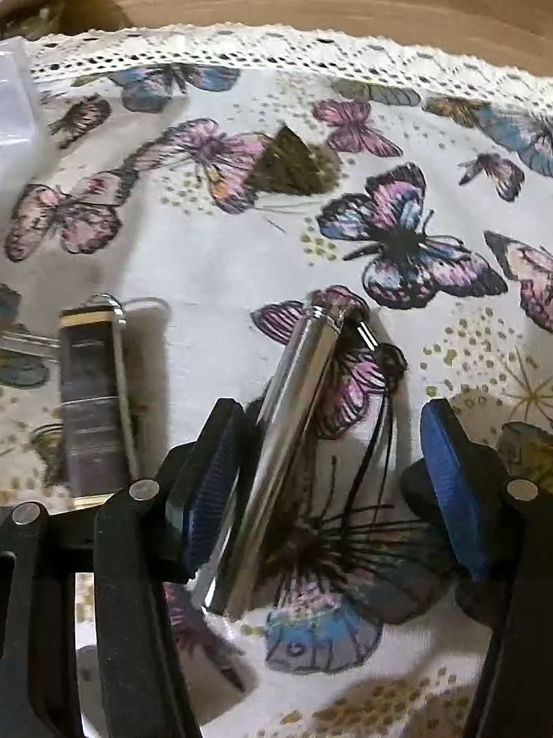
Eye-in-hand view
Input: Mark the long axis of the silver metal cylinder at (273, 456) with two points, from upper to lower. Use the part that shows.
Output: (330, 296) and (218, 614)
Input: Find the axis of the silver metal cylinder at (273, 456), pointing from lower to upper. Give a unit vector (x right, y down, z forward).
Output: x=0.34, y=-0.88, z=0.34
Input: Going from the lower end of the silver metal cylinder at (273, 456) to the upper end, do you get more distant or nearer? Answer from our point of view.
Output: more distant
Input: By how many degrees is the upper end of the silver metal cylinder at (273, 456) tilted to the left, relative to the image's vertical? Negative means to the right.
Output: -19
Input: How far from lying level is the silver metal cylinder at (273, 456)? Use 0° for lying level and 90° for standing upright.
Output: 1 degree
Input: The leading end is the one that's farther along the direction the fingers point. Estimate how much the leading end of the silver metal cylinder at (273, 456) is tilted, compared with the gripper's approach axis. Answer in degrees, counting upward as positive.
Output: 44
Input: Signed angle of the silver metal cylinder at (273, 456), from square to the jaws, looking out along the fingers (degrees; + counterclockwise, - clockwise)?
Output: -23
